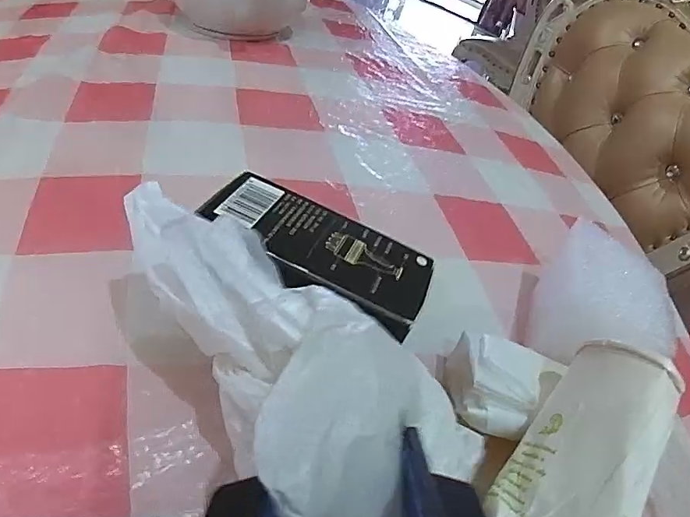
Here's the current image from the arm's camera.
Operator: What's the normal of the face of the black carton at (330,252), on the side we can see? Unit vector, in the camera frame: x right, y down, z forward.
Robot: (0.28, -0.69, -0.67)
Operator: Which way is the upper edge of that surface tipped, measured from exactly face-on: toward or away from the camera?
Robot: Away from the camera.
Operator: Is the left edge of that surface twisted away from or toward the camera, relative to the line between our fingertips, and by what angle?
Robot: Toward the camera by 16 degrees.
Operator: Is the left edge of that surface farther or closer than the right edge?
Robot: Closer.
